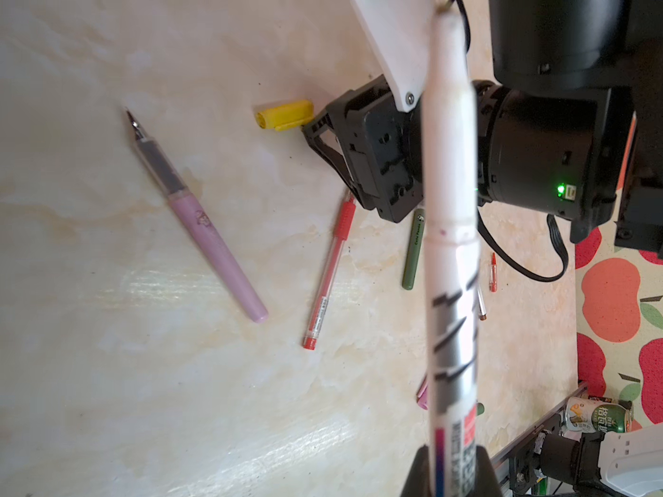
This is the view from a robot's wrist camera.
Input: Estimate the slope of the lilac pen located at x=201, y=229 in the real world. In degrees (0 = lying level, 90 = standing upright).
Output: 0°
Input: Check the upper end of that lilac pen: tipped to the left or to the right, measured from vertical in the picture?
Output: left
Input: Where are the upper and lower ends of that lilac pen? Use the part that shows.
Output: x=121, y=110 and x=263, y=321
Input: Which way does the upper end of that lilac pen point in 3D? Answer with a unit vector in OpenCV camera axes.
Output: x=-0.45, y=-0.88, z=-0.18
